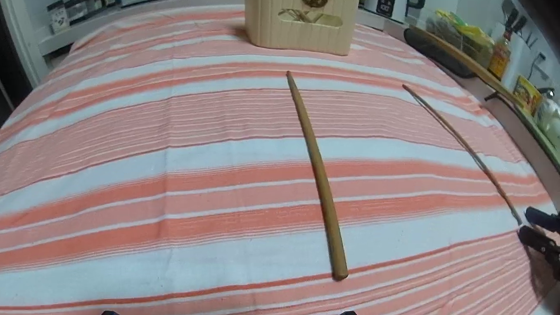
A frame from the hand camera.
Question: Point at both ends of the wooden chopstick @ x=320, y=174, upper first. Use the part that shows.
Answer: x=286, y=71 and x=341, y=280

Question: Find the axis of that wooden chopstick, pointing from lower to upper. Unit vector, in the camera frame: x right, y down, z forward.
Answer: x=-0.09, y=-0.67, z=0.74

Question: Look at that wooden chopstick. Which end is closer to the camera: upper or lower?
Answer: lower

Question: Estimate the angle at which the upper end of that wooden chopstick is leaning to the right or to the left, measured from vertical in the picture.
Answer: left by 15°

